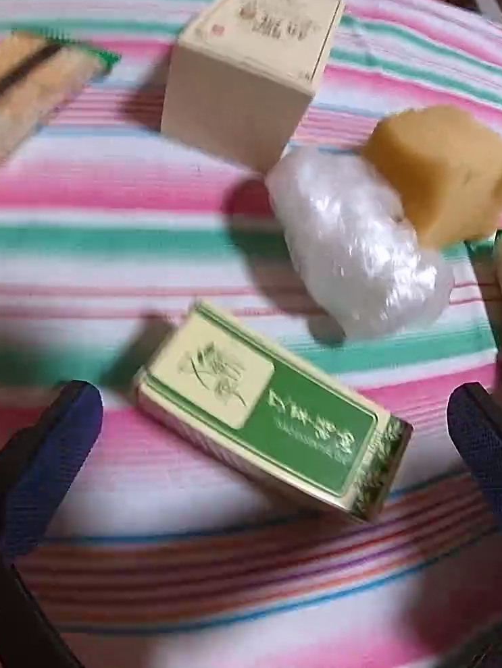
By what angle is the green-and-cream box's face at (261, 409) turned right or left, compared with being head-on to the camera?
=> 17 deg right.
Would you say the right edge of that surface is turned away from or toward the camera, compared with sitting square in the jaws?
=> Away from the camera.
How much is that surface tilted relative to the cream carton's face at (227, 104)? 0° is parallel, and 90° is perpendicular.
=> 86 deg.
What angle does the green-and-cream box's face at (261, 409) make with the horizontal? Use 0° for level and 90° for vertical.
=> 2 deg.
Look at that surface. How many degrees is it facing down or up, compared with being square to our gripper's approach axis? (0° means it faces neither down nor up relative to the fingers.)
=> 41 deg up.
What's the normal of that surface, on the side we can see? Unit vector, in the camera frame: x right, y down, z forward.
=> x=0.26, y=-0.26, z=-0.93
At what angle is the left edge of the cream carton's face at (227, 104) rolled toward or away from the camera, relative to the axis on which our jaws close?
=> 14 deg away from the camera.
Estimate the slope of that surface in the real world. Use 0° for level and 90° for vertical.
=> 87 deg.
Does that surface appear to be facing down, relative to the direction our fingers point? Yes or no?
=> Yes.
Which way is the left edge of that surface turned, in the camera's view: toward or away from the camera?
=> Away from the camera.
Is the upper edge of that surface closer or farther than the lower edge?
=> Closer.
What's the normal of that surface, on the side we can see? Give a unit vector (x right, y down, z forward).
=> x=-0.26, y=0.88, z=-0.39
